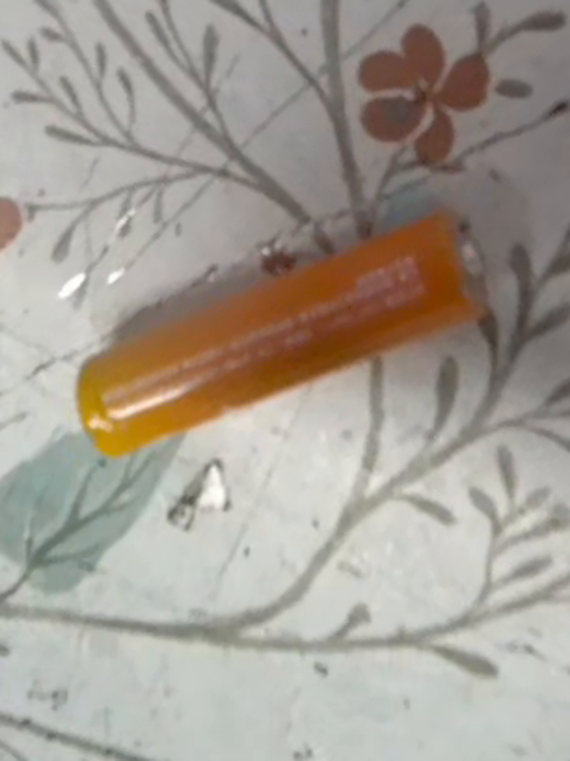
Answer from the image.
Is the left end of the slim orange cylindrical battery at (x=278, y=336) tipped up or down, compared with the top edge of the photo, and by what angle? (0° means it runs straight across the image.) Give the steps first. Ends: left (x=80, y=417); right (x=470, y=257)
Result: 22 degrees down.
